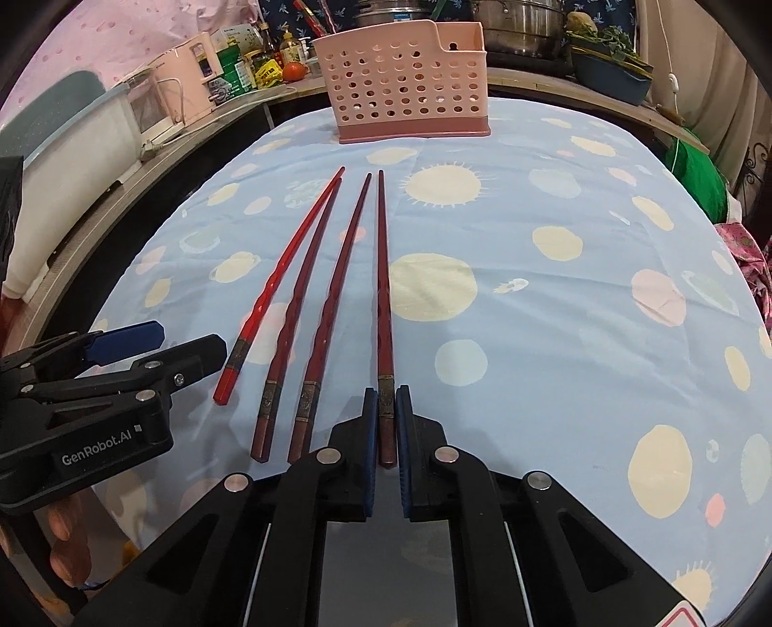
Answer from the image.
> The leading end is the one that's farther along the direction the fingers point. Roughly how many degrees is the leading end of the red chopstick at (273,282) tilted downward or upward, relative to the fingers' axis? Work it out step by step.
Ends: upper (344,167); lower (218,404)
Axis, lower to upper (right, down, forward): (0.20, -0.80, 0.57)
Fingers: (0.00, -0.22, 0.98)
Result: 42° up.
